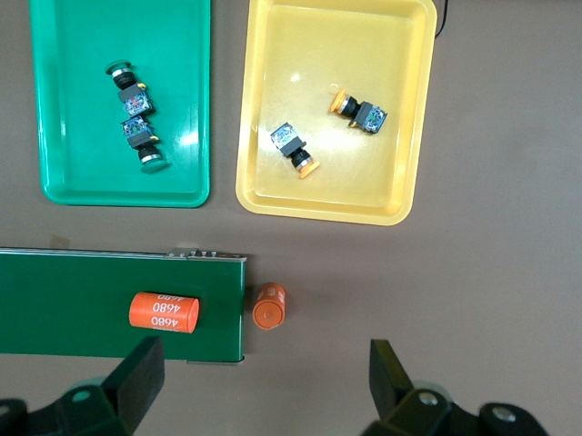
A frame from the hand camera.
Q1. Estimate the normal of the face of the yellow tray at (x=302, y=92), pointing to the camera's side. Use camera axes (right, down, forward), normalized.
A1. (0.00, 0.12, -0.99)

